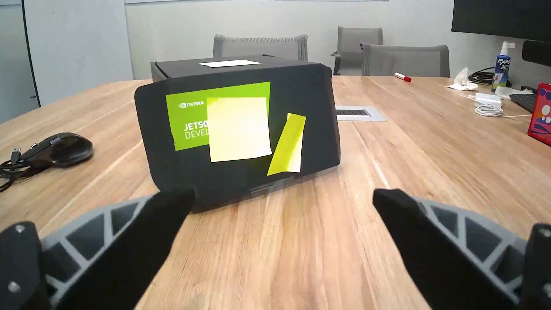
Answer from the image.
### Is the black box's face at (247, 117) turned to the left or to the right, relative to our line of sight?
Right

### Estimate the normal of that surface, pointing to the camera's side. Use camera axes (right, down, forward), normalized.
(0.42, 0.05, -0.91)

